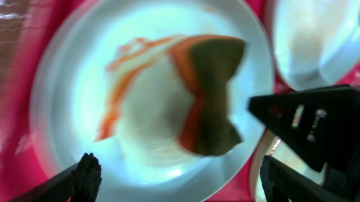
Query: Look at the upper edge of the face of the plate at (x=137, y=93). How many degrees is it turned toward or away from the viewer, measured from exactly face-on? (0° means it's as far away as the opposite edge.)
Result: toward by 14°
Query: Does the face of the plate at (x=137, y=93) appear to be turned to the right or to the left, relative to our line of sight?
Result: right
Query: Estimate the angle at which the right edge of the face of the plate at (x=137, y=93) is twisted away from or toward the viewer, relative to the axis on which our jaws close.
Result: away by 25°
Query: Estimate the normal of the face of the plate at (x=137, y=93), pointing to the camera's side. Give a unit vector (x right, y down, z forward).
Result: [0.43, 0.27, -0.86]
